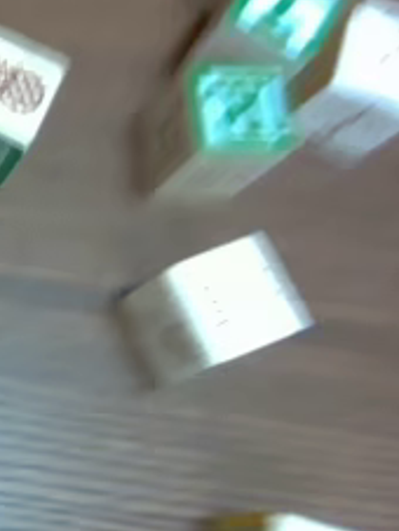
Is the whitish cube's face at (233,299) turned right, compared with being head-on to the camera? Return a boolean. True
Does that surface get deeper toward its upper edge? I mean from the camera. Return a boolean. True
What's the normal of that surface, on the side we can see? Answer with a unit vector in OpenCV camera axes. (0.48, -0.38, -0.79)
